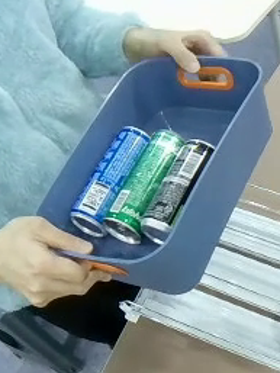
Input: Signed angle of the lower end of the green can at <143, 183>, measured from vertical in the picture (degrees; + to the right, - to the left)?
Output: -29
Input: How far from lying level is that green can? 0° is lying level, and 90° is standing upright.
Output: 6°.
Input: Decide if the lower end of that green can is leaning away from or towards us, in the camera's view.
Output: Towards us.
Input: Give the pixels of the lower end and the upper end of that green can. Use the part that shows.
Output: <115, 236> and <172, 131>
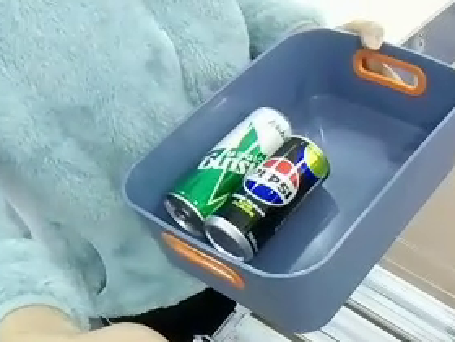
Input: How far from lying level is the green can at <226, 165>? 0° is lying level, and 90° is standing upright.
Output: 0°.
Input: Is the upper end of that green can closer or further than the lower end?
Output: Further.
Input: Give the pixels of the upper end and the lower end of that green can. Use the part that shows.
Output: <280, 112> and <174, 220>
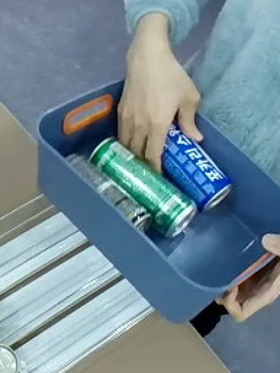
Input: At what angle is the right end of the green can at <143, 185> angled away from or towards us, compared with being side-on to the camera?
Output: 15° towards us.
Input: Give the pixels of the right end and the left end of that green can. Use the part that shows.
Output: <187, 225> and <98, 145>
